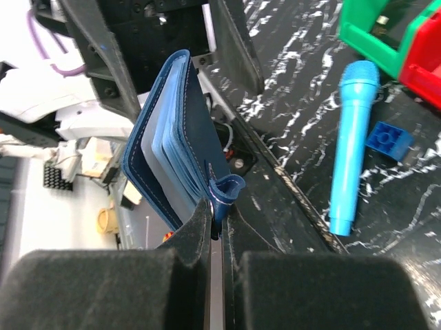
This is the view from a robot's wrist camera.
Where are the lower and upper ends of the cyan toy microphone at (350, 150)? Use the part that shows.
(339, 235) and (361, 60)
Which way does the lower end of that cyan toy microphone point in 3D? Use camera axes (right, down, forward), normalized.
x=-0.14, y=0.99, z=-0.03
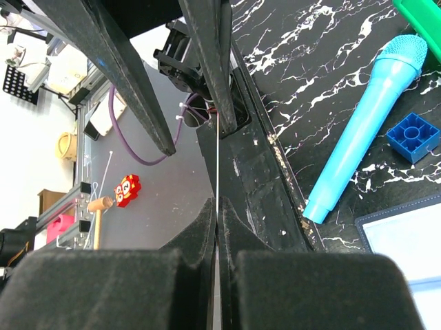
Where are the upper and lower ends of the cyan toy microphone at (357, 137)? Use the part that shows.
(414, 35) and (310, 220)
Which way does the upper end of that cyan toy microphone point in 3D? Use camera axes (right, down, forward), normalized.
x=0.44, y=-0.89, z=-0.13
